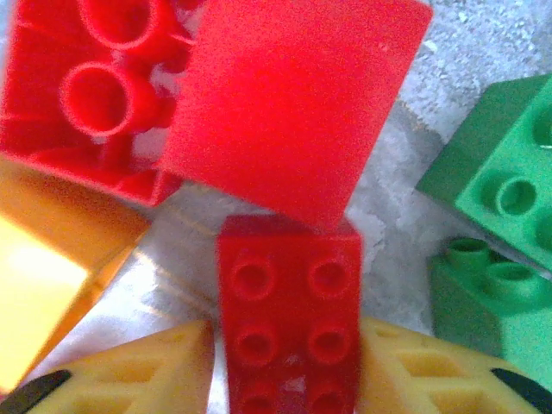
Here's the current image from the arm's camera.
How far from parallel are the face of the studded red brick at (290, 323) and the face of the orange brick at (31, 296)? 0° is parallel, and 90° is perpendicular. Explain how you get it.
Normal (right, down, forward): [-0.02, 0.21, -0.98]
Other normal: [0.06, 0.24, -0.97]
Result: 5°.
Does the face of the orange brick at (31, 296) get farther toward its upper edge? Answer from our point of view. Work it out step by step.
Normal (right, down, forward): [0.06, 0.24, -0.97]
Result: No.
